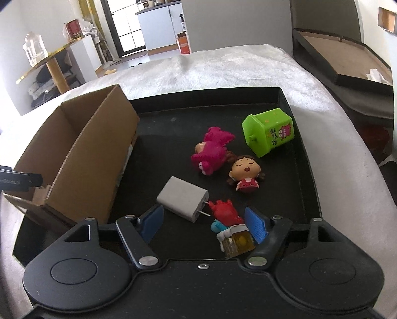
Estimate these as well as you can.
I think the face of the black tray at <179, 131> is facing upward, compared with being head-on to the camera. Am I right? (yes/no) yes
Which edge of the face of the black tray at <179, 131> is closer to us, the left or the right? right
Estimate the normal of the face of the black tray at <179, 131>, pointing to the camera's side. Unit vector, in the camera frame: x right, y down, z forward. [-0.18, -0.64, -0.75]
